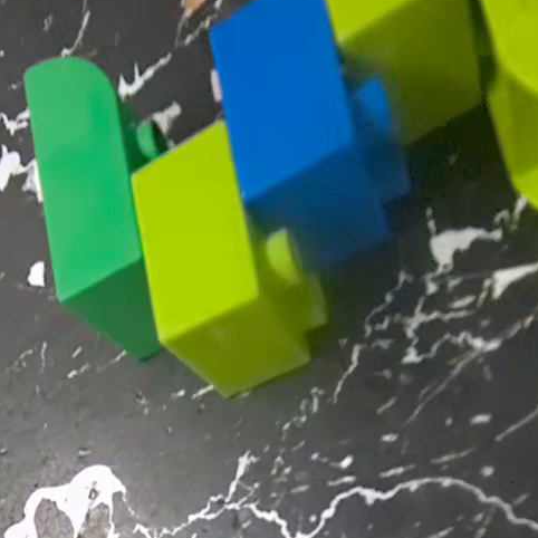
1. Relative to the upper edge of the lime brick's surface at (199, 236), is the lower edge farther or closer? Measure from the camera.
Closer
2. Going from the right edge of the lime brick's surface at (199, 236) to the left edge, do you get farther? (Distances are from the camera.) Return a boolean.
True
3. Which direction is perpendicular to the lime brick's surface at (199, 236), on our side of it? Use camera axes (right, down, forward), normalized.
x=-0.38, y=-0.39, z=-0.84
